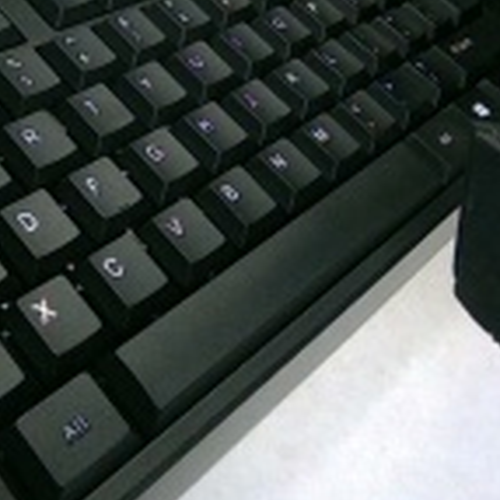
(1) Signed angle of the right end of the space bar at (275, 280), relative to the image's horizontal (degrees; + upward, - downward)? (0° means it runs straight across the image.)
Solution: 39
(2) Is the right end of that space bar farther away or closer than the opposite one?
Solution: farther away
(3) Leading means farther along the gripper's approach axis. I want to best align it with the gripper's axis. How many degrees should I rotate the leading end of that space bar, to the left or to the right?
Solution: turn it to the left by 45 degrees
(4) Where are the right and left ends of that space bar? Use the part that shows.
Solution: (428, 154) and (121, 407)
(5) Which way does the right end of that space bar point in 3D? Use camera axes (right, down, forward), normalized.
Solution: x=0.62, y=-0.47, z=0.63
